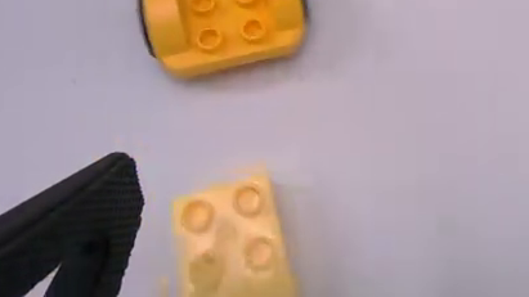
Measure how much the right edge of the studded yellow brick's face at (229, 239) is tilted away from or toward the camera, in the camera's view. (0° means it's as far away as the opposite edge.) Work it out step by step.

Normal (right, down, forward): (0.00, -0.19, -0.98)
Result: Toward by 3°

